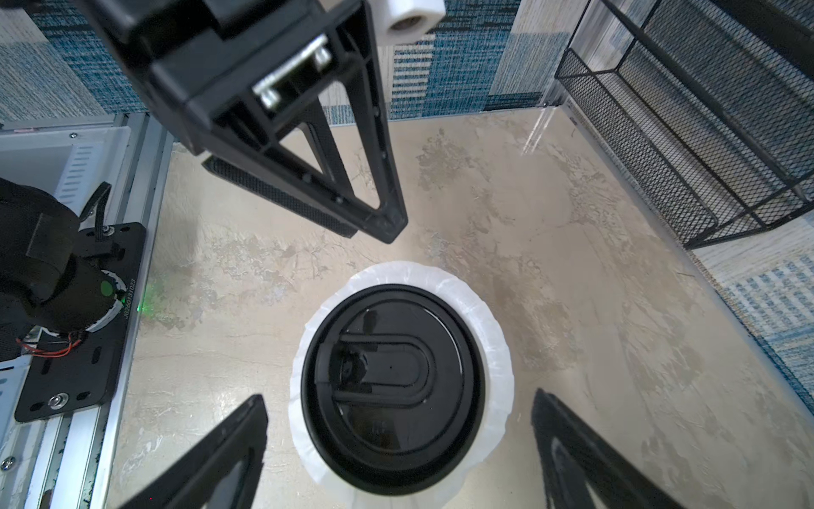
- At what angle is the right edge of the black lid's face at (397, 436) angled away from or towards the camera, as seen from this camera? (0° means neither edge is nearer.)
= 3 degrees away from the camera
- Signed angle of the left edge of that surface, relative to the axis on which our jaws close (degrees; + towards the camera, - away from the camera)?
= 4
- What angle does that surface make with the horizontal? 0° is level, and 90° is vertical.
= 2 degrees
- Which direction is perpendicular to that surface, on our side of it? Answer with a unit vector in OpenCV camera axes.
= x=0.08, y=-0.49, z=-0.87
